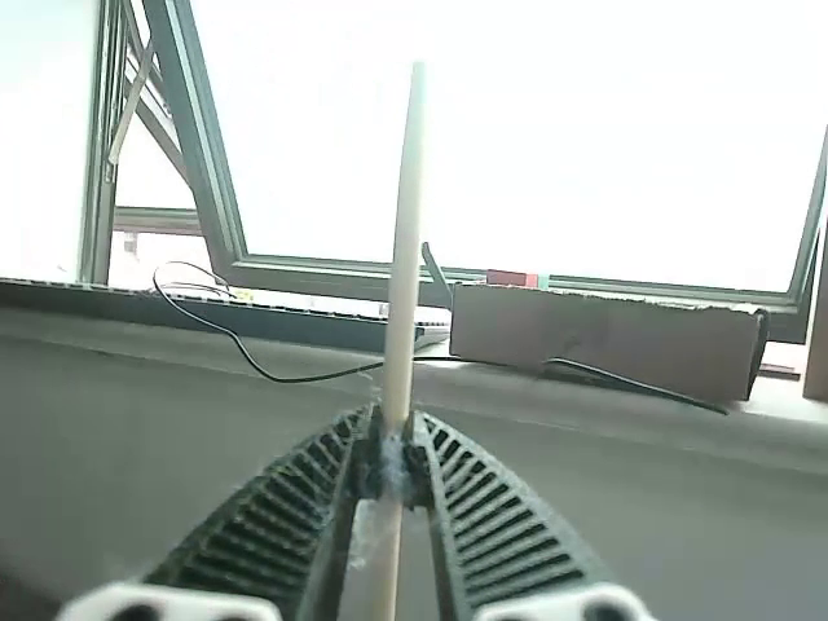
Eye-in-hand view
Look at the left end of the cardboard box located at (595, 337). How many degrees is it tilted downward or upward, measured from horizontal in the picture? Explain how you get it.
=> Ends: left (451, 312); right (762, 366)
Result: 10 degrees up
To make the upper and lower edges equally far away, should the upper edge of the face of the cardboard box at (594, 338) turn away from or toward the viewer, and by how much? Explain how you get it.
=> Normal (right, down, forward): x=-0.42, y=0.07, z=-0.91
Result: turn it 6 degrees away from the viewer
